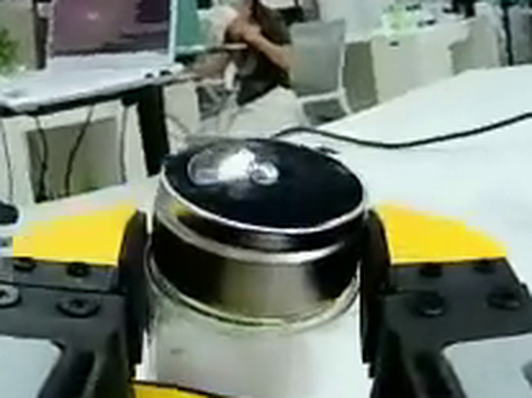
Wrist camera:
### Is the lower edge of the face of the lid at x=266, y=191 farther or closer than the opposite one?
Closer

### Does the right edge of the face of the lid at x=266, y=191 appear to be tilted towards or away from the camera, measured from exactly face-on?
Away

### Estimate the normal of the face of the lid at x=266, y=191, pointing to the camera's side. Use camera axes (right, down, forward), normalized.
[0.13, -0.84, -0.53]

